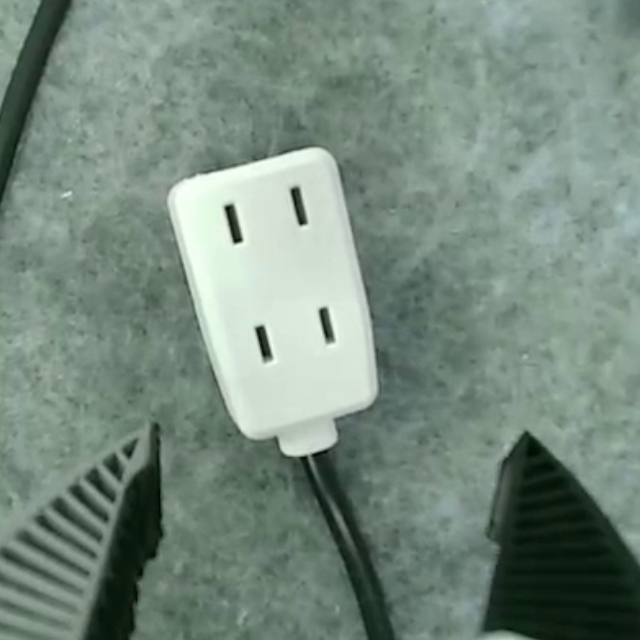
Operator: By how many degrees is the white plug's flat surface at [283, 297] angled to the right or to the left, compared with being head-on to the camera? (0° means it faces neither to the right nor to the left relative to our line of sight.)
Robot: Right by 12°.
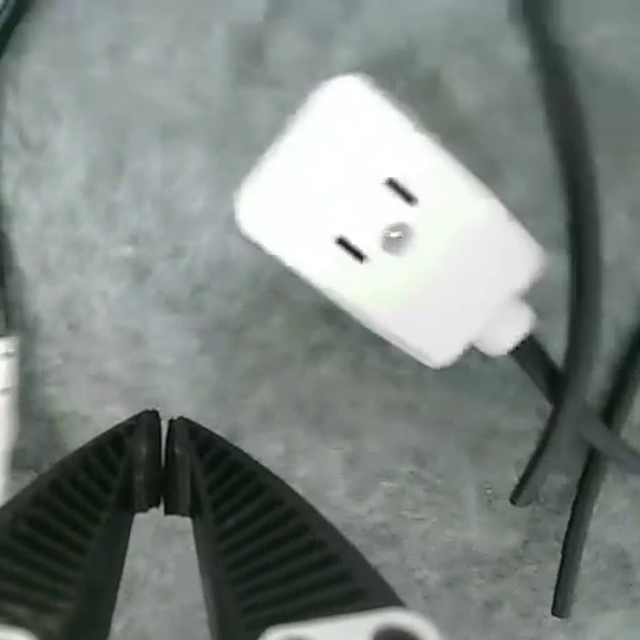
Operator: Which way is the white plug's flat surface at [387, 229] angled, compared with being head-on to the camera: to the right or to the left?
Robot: Right.
